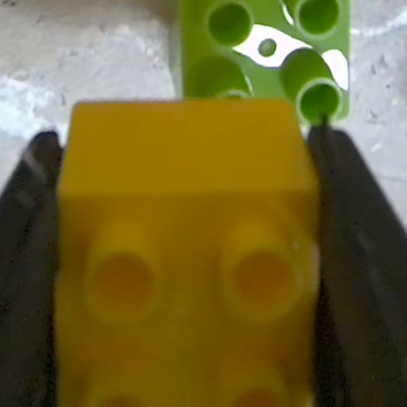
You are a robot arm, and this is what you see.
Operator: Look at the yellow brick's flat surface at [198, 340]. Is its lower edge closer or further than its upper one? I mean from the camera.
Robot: further
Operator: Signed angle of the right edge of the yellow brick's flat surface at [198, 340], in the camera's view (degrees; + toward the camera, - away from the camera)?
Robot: -1
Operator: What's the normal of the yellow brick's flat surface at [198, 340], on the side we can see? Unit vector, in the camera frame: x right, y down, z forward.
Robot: x=0.02, y=0.44, z=-0.90
